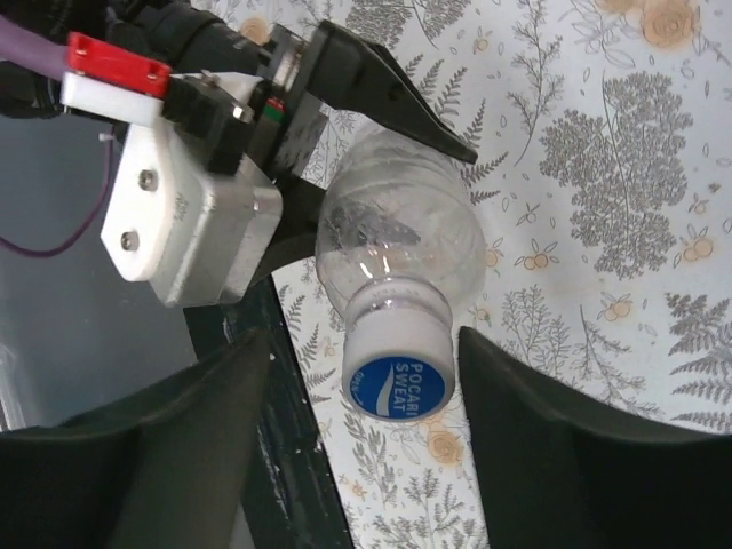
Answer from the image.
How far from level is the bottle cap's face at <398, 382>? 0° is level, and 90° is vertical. 30°
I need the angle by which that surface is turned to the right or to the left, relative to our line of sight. left by 5°
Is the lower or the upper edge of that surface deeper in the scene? lower
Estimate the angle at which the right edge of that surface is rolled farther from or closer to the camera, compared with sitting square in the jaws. closer by 7°
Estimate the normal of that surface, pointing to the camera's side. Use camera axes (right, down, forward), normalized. [-0.12, 0.49, -0.86]
